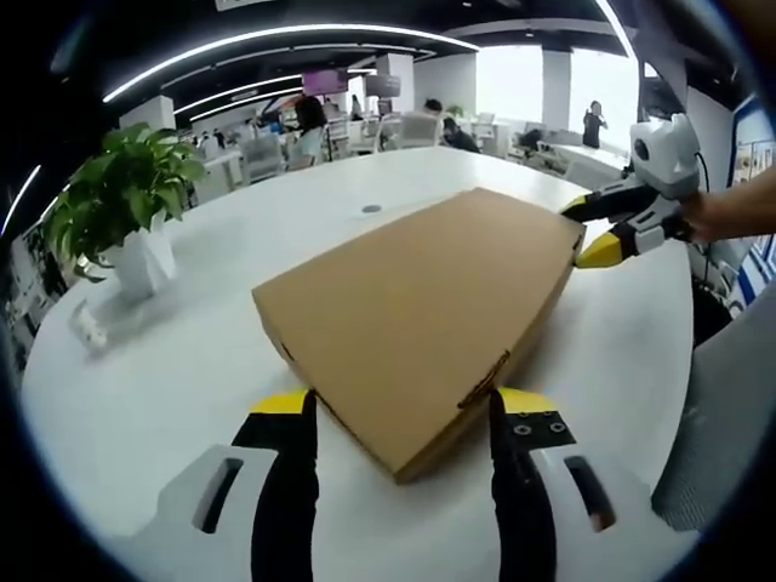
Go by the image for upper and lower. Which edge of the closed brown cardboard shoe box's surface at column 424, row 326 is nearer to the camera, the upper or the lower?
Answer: Lower.
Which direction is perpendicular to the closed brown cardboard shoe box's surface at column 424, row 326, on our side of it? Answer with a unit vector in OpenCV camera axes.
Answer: x=-0.05, y=-0.74, z=-0.67
